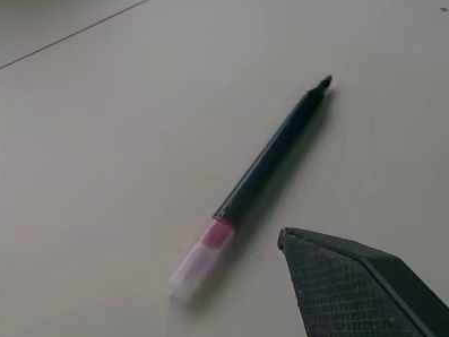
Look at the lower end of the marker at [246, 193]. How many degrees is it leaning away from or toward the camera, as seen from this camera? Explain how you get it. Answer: Ends: lower [173, 298]; upper [328, 75]
Axis, upper to lower (right, down, forward): (-0.46, 0.64, -0.62)
Result: 41 degrees toward the camera.
